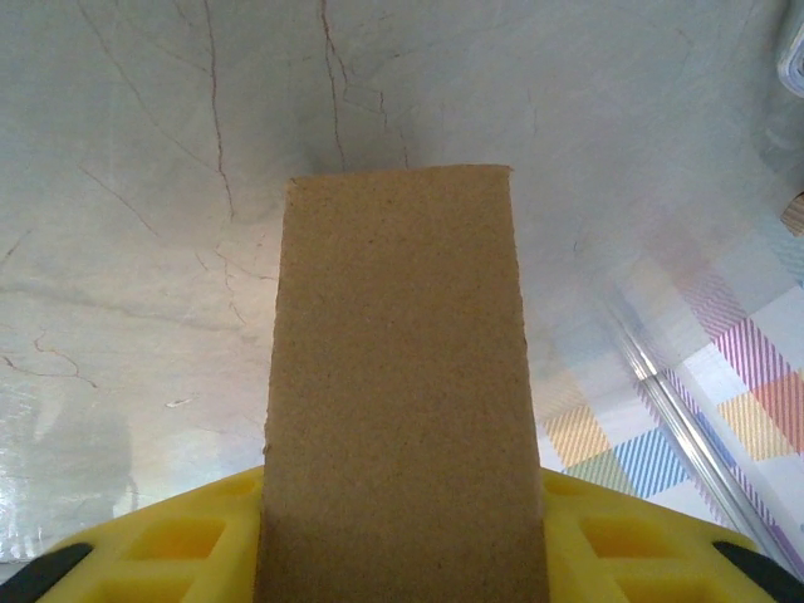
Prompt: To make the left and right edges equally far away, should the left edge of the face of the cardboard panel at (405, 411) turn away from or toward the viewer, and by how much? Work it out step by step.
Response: Normal (right, down, forward): (-0.03, -0.29, -0.96)
Result: turn it toward the viewer by 2°

